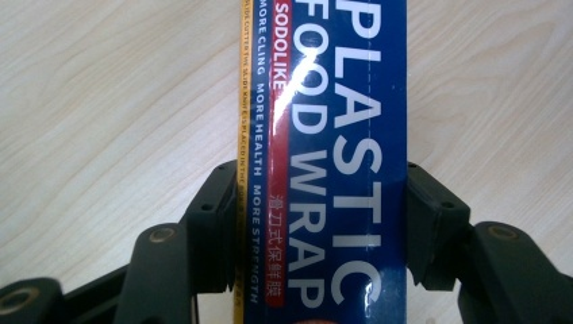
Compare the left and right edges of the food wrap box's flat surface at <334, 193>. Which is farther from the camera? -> Right
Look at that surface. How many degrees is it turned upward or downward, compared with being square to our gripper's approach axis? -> Up by 23°
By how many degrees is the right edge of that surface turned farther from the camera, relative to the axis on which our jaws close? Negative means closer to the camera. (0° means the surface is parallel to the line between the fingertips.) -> 6
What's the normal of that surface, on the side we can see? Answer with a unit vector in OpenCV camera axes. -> (0.10, -0.09, -0.99)
